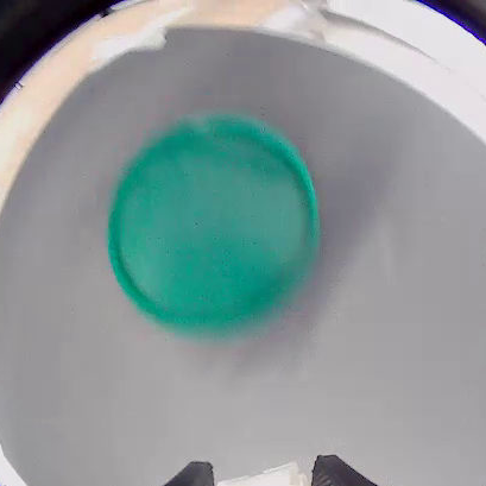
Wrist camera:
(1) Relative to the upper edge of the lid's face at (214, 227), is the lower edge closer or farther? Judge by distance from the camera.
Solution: closer
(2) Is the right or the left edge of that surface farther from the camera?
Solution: the left edge
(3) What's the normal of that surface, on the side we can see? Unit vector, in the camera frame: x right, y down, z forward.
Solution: x=-0.10, y=-0.16, z=-0.98
